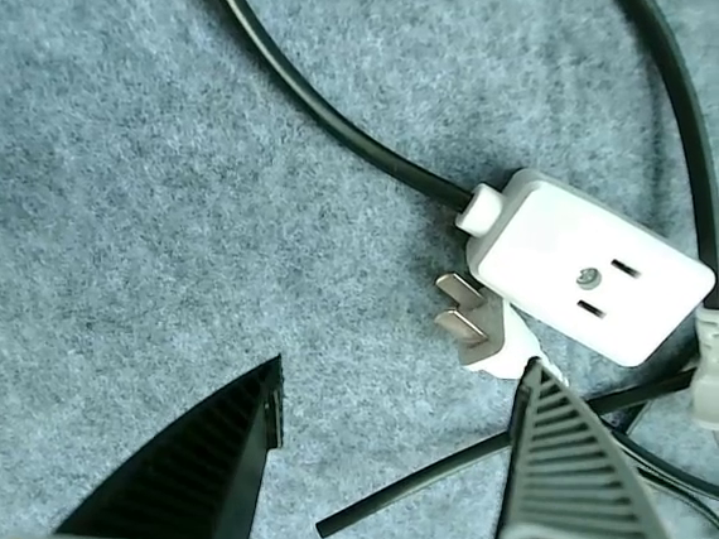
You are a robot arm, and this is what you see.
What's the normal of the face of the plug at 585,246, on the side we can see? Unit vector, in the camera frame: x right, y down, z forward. x=-0.07, y=0.36, z=-0.93
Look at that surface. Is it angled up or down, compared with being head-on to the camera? Down
